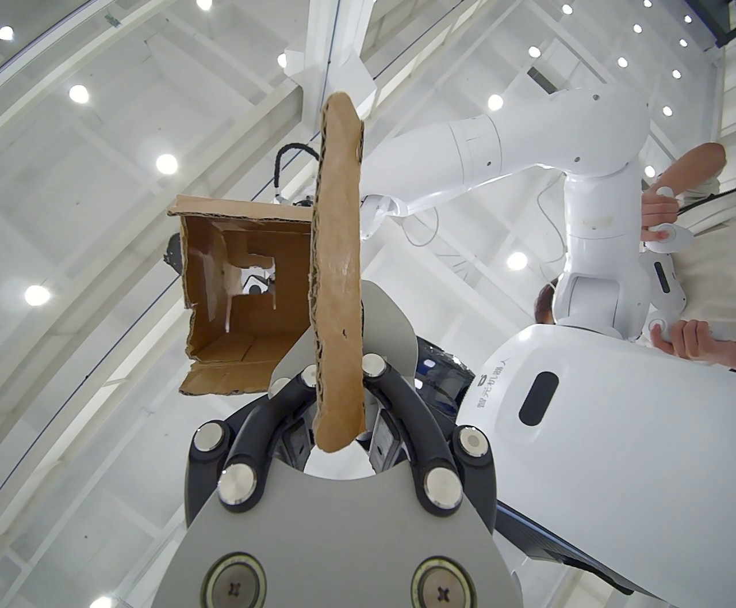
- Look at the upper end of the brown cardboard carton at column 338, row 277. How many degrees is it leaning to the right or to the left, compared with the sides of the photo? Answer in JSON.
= {"direction": "left", "degrees": 1}
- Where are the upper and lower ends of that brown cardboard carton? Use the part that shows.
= column 334, row 93 and column 339, row 451
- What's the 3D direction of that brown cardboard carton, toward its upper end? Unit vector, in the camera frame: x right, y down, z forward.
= (-0.01, -1.00, -0.01)
